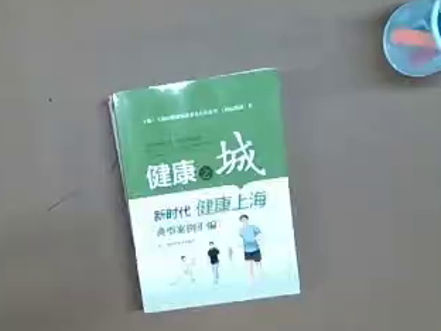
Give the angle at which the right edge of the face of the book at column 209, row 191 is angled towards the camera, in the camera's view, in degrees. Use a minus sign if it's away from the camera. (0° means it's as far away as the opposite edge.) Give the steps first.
Normal (right, down, forward): [0.18, 0.05, -0.98]
Result: -9
